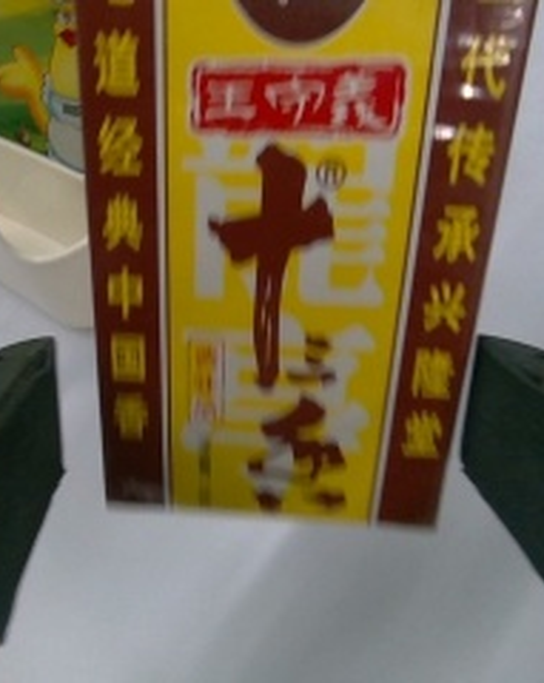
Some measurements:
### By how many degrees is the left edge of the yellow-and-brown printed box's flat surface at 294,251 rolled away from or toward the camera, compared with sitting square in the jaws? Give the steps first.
Normal (right, down, forward): (0.01, 0.26, -0.97)
Line between the fingertips: (0.99, 0.00, 0.12)
Result: away from the camera by 6 degrees

